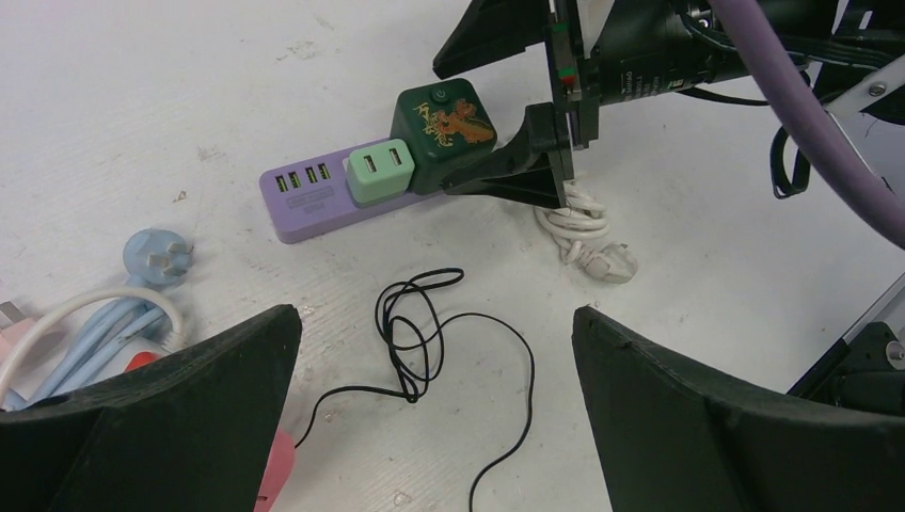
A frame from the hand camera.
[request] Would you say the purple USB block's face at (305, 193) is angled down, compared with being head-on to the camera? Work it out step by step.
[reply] Normal (right, down, forward): [0.19, -0.20, -0.96]
Result: no
